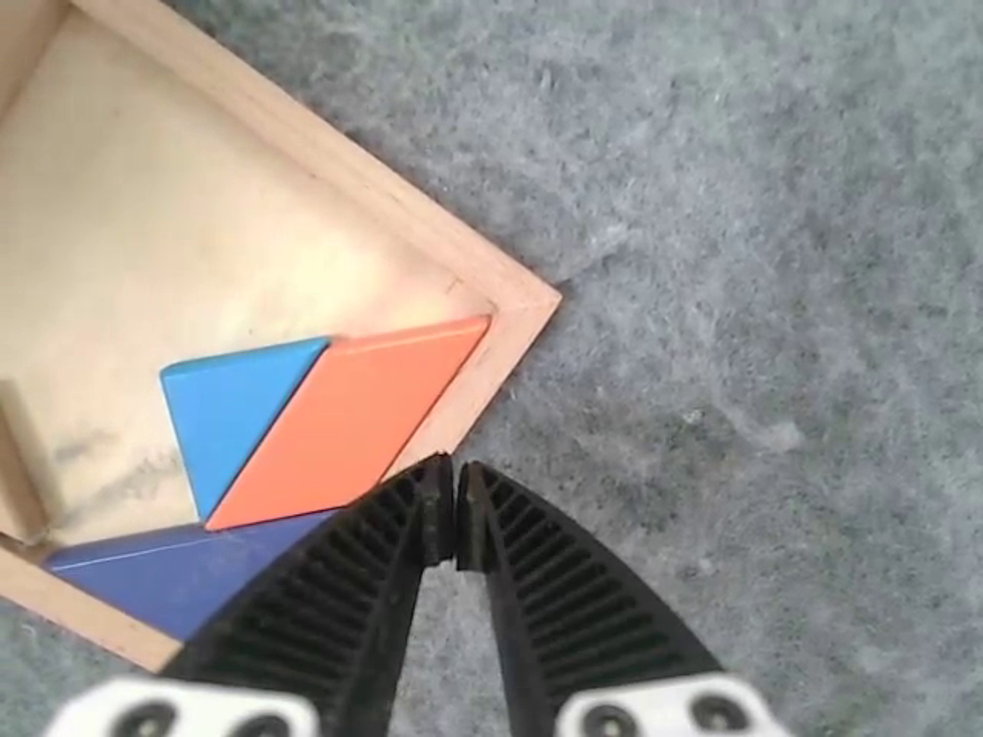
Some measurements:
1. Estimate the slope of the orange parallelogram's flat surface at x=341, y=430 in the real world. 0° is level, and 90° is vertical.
1 degree
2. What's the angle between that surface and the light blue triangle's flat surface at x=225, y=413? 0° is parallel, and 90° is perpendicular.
3 degrees
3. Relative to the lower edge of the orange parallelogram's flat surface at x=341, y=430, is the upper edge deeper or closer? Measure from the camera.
closer
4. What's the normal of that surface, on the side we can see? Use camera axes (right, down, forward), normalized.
[0.12, 0.19, -0.97]
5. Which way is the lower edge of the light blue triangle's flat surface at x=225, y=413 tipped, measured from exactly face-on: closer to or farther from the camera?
farther from the camera
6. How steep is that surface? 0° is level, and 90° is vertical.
2 degrees
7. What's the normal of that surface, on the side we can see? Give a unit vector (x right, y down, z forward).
[0.08, 0.18, -0.98]
